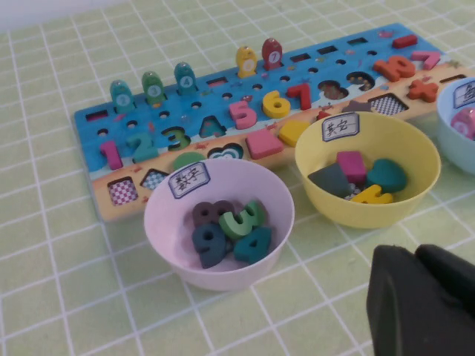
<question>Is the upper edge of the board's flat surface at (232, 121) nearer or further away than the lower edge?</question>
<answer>Further away</answer>
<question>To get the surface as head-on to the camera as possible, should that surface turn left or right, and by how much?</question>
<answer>Turn it right by 7 degrees</answer>
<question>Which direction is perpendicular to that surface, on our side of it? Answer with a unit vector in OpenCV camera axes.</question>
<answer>x=-0.07, y=-0.69, z=-0.72</answer>
